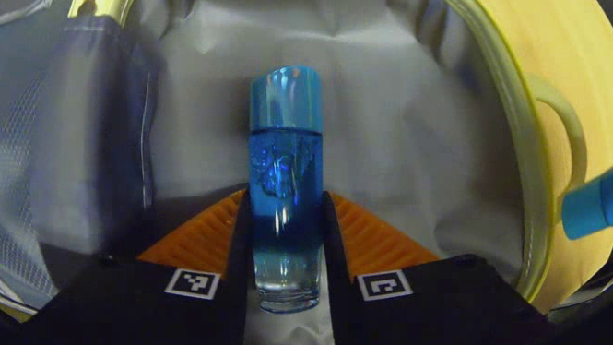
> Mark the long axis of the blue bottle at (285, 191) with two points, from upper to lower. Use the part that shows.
(282, 66) and (290, 313)
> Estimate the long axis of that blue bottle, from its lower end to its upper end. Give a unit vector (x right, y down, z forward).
[-0.04, -1.00, -0.04]
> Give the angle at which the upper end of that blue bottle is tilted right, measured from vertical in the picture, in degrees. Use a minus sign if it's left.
-2
